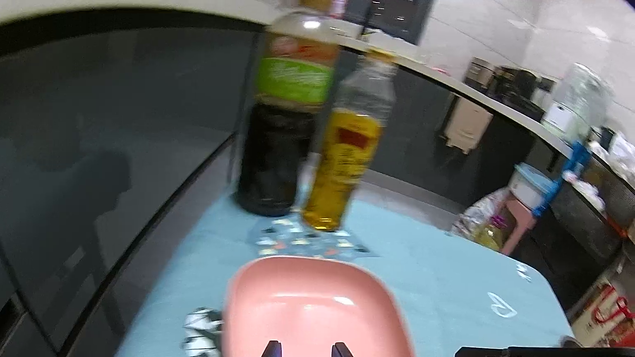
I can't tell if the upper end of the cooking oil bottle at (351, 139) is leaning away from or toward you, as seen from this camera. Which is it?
Toward

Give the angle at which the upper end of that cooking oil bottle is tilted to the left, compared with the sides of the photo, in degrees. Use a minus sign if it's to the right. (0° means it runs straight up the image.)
-19

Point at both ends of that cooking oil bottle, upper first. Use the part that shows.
(382, 50) and (320, 230)

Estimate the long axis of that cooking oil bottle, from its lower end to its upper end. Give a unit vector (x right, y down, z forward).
[0.28, -0.90, -0.35]

